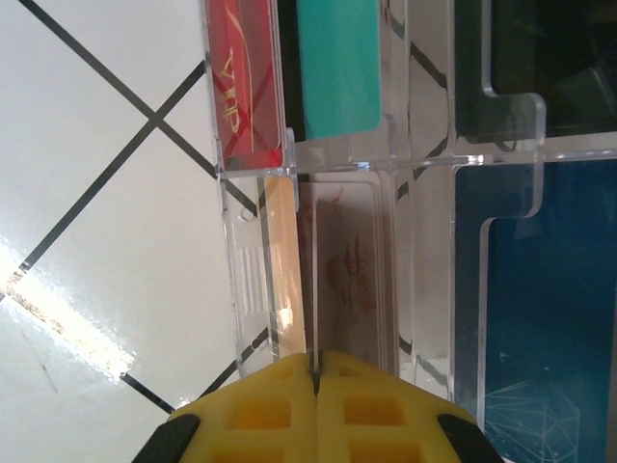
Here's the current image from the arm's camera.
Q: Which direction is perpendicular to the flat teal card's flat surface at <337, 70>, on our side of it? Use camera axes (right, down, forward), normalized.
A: (-0.69, 0.17, -0.70)
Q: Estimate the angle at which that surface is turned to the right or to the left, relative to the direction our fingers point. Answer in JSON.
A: {"direction": "left", "degrees": 44}
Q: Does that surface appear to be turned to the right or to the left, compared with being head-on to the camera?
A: left
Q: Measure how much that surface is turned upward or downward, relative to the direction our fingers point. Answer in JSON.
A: {"direction": "up", "degrees": 13}
